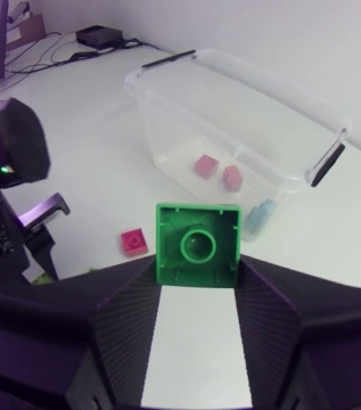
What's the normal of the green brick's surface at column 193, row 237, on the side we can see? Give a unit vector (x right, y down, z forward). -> (-0.07, 0.06, -1.00)
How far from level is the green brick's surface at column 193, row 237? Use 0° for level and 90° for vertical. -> 39°
